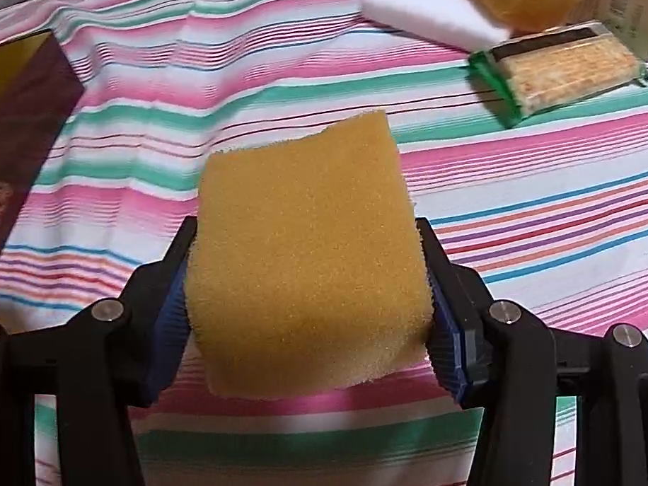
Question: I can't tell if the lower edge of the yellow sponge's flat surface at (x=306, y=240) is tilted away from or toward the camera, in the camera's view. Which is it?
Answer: toward the camera

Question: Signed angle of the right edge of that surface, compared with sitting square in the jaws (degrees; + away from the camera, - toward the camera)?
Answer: -8

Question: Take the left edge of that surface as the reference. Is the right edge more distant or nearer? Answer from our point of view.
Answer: nearer

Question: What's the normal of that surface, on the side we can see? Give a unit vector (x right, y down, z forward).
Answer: (-0.10, -0.54, -0.83)

